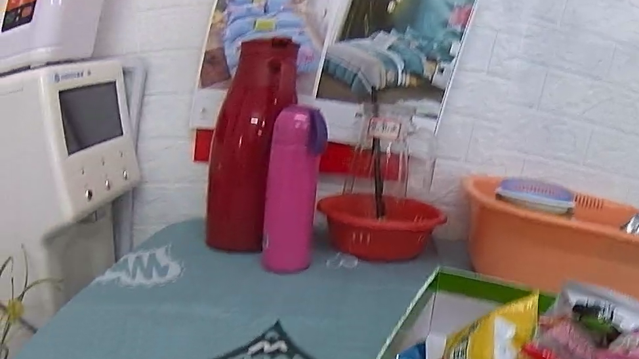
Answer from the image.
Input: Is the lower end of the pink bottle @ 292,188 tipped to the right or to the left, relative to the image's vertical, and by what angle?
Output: Left by 6 degrees.
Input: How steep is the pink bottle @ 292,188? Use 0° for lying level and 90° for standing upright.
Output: 89 degrees.
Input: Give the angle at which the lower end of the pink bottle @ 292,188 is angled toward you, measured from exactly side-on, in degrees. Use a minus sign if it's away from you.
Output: -13
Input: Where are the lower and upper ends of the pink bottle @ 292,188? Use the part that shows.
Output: 286,273 and 302,104
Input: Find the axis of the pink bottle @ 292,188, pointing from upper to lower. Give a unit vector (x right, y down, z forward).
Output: (-0.08, 0.98, 0.20)
